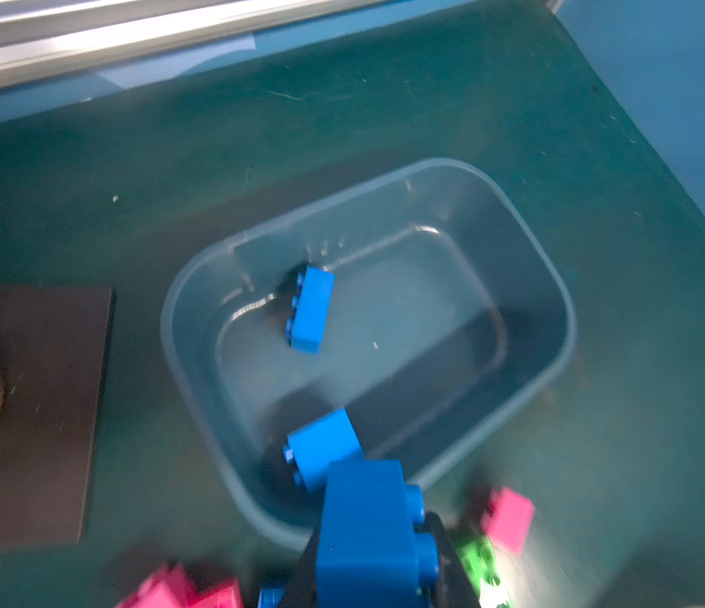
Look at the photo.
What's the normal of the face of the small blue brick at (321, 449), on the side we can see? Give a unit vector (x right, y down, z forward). x=0.11, y=-0.36, z=-0.92
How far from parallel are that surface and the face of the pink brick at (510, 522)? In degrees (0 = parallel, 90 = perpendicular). 20 degrees
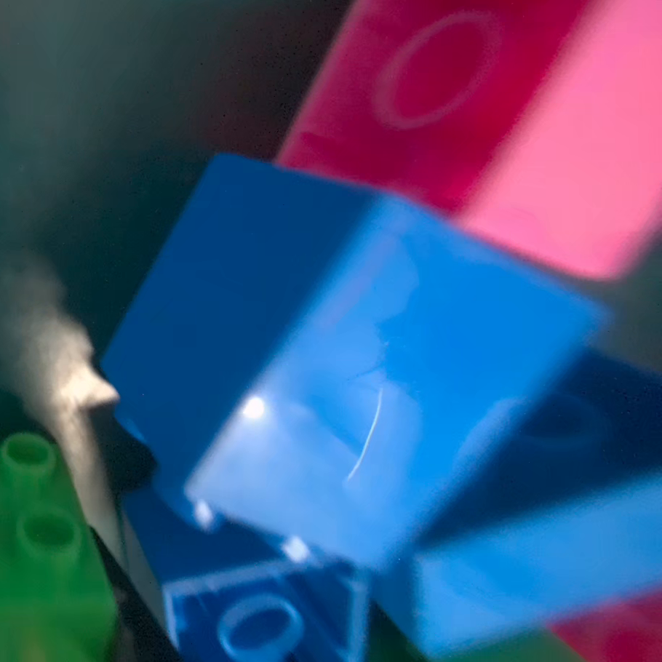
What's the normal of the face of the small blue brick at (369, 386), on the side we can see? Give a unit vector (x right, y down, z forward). x=0.55, y=0.43, z=-0.72
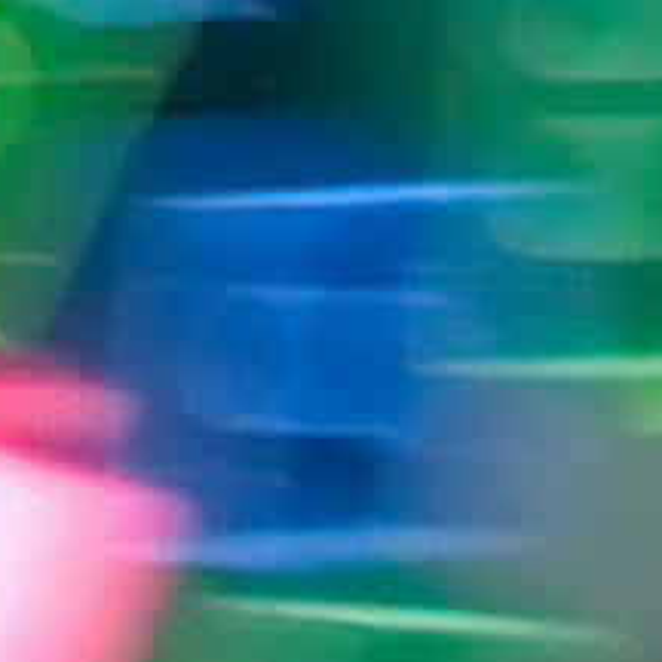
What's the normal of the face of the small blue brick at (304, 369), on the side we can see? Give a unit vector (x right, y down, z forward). x=0.60, y=0.36, z=-0.72
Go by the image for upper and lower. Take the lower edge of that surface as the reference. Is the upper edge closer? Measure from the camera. yes
